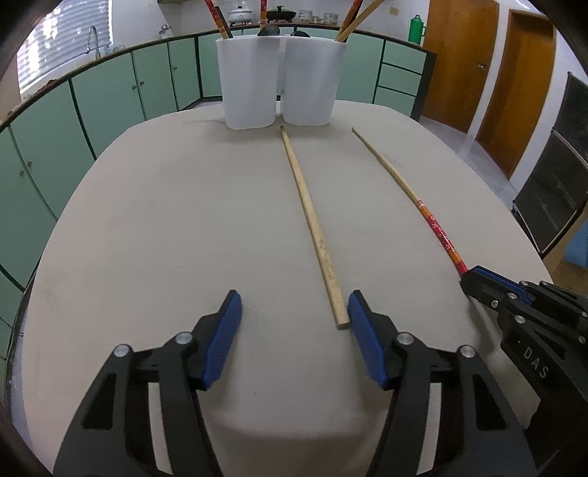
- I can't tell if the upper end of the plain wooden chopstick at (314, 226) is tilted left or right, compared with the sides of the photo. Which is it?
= left
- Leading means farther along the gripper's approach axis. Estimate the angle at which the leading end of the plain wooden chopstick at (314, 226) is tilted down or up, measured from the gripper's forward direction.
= up by 38°
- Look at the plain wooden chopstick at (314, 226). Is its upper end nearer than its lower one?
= no
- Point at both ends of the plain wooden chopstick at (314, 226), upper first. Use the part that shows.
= (281, 126) and (344, 328)
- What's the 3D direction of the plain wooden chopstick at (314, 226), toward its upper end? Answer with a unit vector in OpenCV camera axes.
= [-0.18, -0.78, 0.59]
